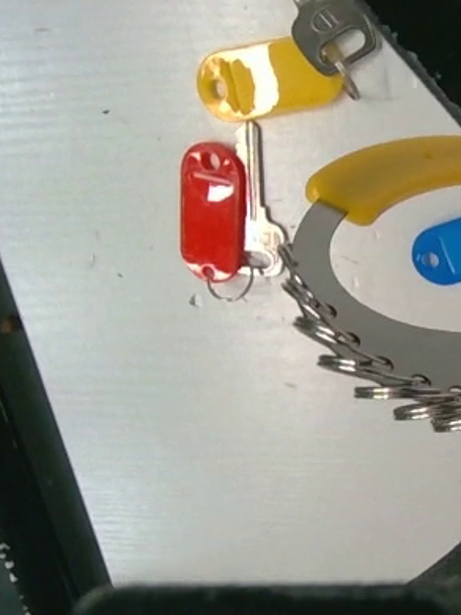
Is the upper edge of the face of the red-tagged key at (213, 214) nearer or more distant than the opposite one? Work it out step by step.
Normal (right, down, forward): x=-0.46, y=0.25, z=-0.85
Result: Nearer
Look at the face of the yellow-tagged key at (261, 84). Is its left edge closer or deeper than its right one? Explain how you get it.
Normal (right, down, forward): x=-0.47, y=0.26, z=-0.84
Result: Deeper
